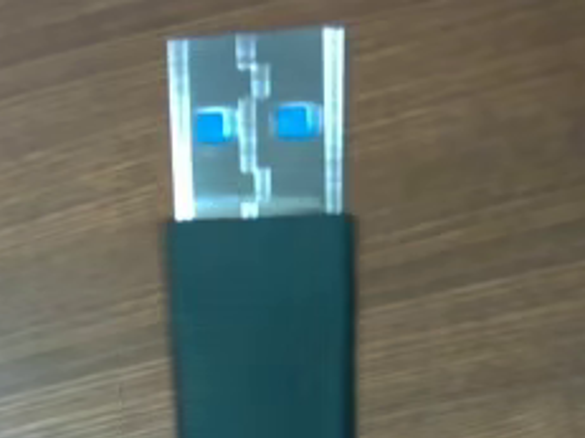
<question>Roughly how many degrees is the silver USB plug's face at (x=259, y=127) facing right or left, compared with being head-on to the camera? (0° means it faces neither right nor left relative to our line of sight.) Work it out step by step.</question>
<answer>Normal (right, down, forward): [-0.14, -0.14, -0.98]
Result: 11 deg left</answer>
